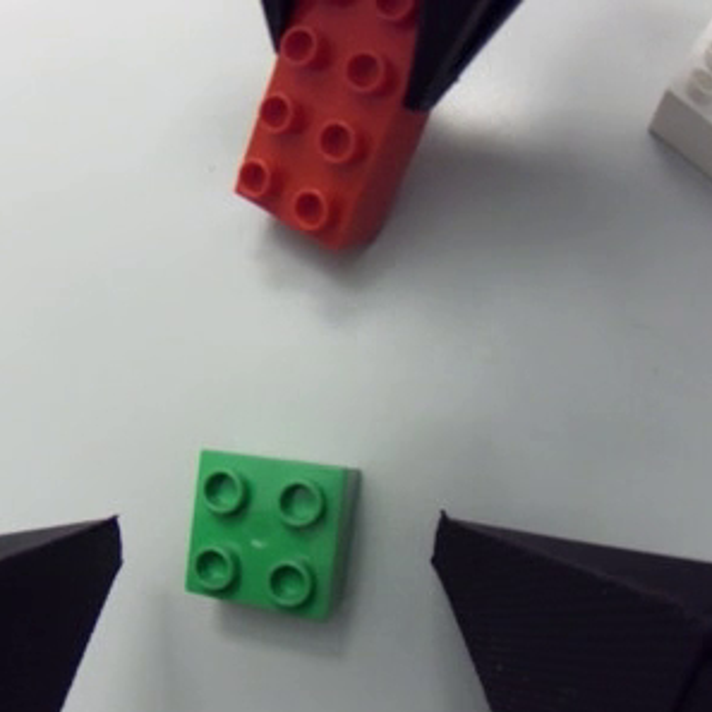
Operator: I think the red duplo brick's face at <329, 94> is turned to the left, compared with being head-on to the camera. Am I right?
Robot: yes
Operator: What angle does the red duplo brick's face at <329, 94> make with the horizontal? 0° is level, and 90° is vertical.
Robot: 37 degrees
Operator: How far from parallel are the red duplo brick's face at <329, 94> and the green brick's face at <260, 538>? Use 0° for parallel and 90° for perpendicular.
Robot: 37 degrees
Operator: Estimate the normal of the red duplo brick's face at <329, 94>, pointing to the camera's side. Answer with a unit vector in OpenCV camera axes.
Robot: [-0.44, 0.35, -0.82]
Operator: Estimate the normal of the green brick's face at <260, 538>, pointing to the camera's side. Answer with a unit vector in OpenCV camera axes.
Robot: [-0.12, -0.17, -0.98]
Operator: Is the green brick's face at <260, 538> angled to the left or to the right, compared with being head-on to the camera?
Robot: left
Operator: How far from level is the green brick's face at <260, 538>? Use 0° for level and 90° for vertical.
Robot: 3 degrees
